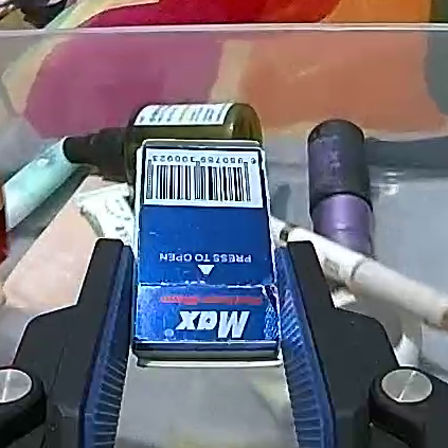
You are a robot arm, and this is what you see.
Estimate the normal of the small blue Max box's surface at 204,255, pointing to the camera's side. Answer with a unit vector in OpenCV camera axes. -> (0.07, -0.58, -0.81)
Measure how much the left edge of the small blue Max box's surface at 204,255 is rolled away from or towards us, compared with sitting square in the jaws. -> Towards by 2 deg
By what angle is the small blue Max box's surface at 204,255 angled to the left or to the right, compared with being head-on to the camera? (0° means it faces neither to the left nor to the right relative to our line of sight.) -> Right by 4 deg
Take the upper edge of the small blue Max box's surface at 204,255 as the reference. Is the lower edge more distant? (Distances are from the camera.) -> No
